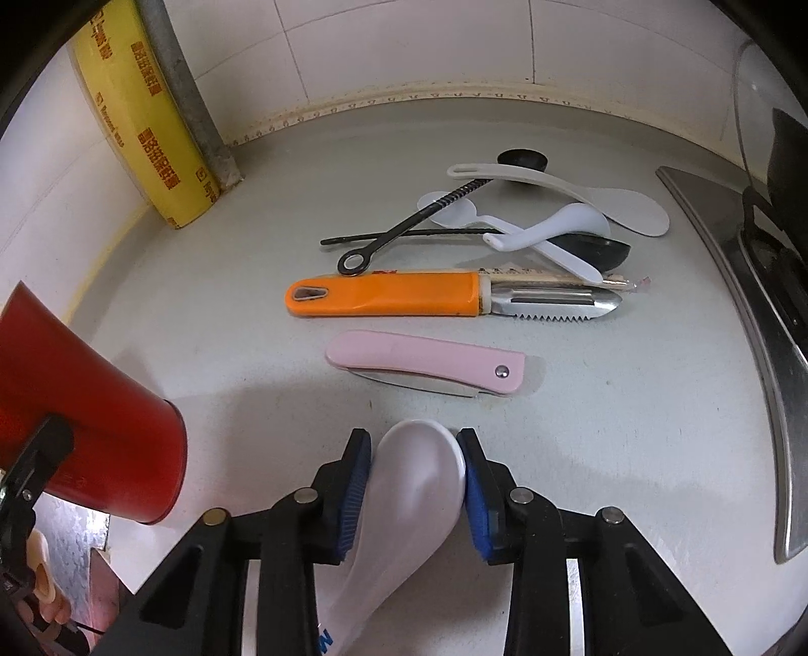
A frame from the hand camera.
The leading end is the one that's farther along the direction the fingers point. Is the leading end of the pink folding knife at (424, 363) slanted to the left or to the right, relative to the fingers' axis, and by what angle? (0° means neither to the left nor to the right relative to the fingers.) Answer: left by 72 degrees
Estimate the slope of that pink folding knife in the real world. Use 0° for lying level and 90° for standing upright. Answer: 0 degrees
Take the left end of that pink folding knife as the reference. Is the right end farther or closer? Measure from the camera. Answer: closer
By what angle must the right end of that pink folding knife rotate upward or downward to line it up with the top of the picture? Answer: turn it up by 9 degrees
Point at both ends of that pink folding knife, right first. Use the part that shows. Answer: (523, 379) and (326, 347)
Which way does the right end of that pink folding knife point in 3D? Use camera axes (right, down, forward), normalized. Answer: x=0.95, y=0.13, z=-0.29
